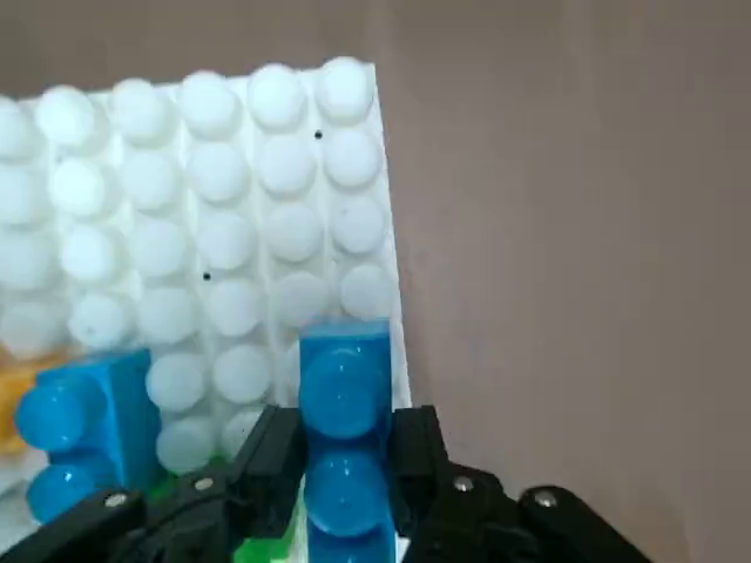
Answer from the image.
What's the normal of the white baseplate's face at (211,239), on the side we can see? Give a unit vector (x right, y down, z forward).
x=0.02, y=0.05, z=-1.00

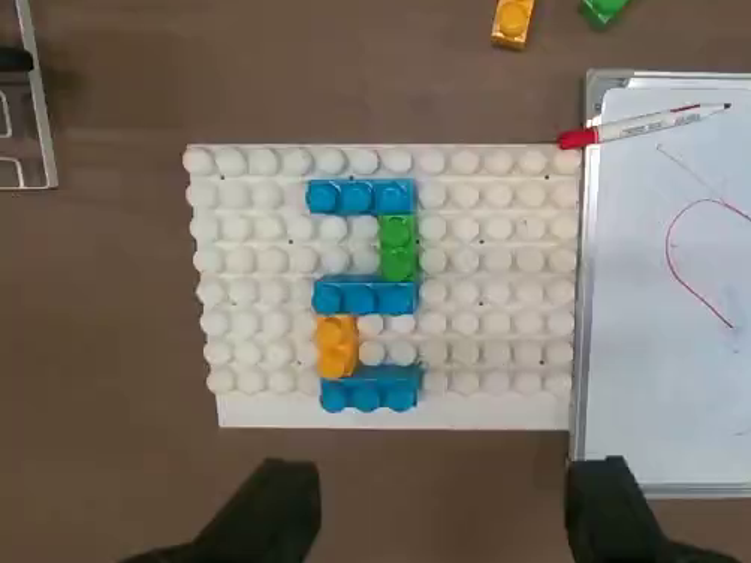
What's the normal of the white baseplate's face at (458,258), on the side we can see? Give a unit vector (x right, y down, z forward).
x=-0.19, y=0.21, z=-0.96

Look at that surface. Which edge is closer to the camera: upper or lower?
upper

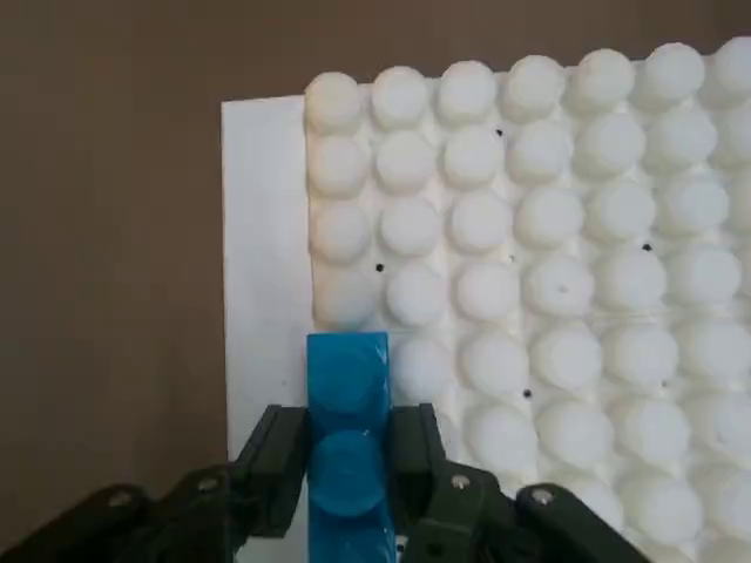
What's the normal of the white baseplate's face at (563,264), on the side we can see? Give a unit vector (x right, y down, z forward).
x=-0.06, y=-0.13, z=-0.99

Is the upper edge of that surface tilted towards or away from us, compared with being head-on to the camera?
away

